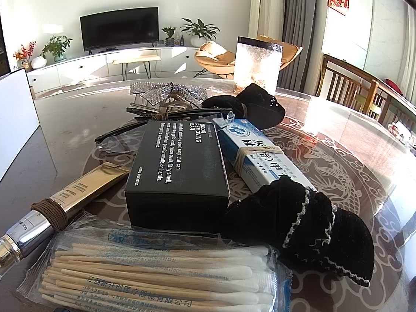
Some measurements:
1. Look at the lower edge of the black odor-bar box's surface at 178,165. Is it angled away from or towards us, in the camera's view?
towards
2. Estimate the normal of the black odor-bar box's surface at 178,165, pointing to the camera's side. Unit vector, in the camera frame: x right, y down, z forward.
(0.11, -0.85, -0.51)
